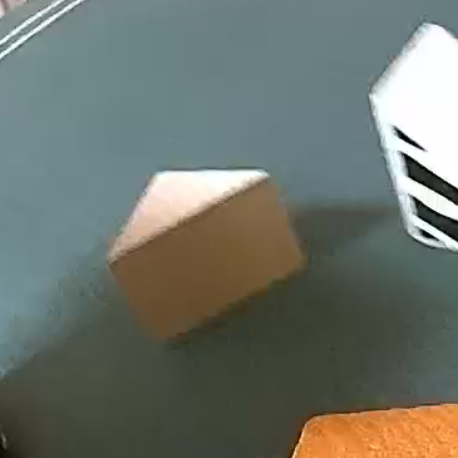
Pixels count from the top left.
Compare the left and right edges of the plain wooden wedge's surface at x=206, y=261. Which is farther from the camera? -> the right edge
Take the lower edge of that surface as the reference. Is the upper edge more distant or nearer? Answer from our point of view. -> nearer
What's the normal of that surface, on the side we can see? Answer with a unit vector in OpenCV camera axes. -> x=0.34, y=0.56, z=-0.76
